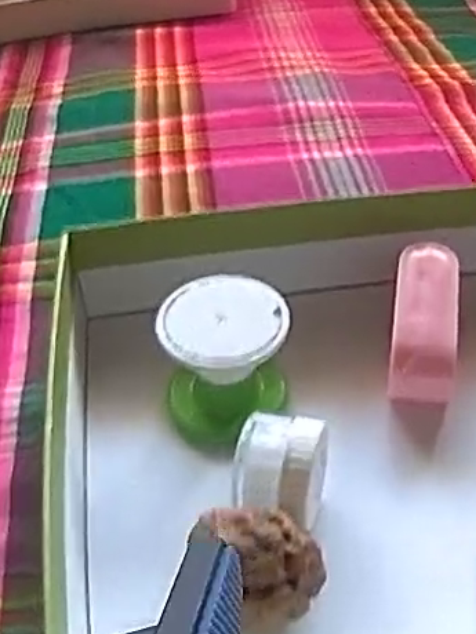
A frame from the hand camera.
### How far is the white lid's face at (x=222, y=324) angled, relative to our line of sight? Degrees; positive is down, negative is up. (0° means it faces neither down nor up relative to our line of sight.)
-46

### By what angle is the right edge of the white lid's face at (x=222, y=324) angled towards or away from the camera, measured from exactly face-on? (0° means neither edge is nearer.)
5 degrees towards.

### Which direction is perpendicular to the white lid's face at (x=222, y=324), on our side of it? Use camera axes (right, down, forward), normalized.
x=-0.05, y=-0.73, z=-0.68

